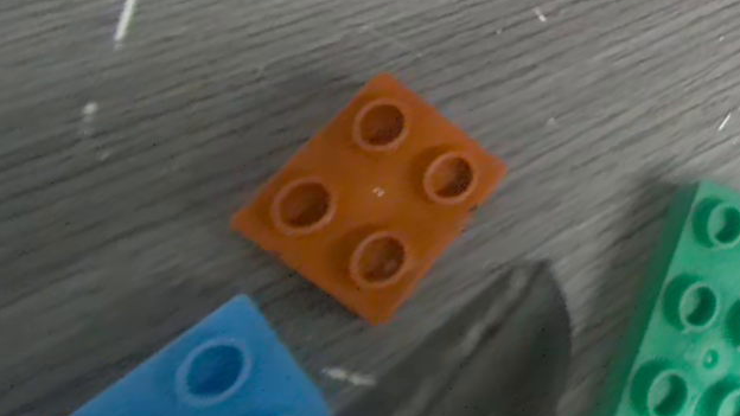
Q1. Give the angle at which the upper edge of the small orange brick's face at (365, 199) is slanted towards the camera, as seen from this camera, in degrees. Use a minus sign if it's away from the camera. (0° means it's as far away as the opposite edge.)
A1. -5

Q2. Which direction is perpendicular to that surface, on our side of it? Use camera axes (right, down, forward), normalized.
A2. x=0.05, y=-0.08, z=-1.00

